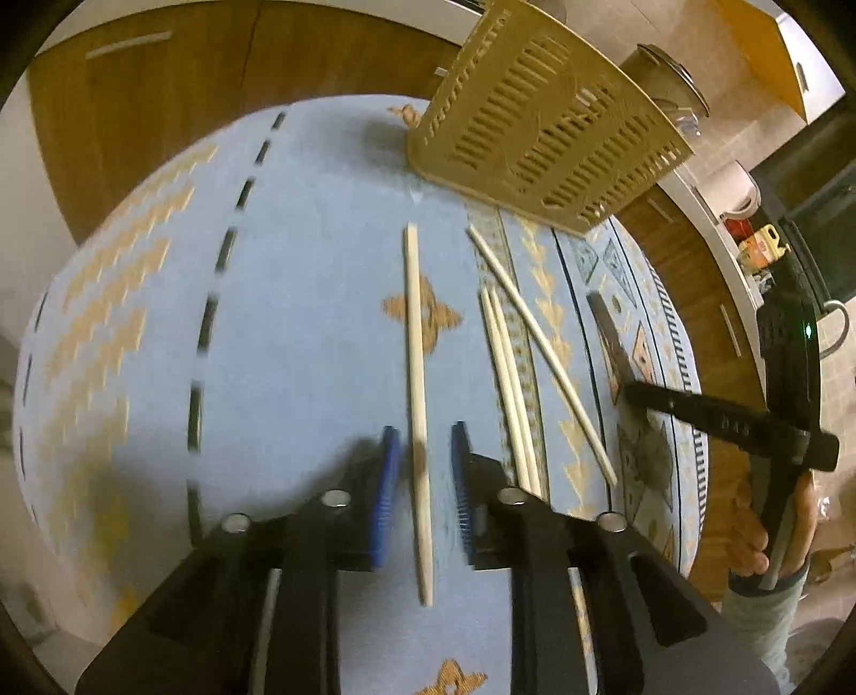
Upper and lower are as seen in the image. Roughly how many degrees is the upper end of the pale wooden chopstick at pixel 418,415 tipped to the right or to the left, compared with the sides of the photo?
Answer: left by 3°
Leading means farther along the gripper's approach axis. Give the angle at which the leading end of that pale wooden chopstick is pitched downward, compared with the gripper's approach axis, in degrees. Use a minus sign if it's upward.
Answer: -54
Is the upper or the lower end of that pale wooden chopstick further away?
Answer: upper
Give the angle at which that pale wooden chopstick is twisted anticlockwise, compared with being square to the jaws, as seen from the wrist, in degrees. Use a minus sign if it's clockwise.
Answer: 4
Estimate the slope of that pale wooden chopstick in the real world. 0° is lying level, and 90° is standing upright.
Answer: 0°
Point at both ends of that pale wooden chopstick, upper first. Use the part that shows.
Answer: 410,222 and 428,606
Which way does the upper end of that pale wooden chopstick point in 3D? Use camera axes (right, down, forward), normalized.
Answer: (-0.05, -0.93, 0.37)
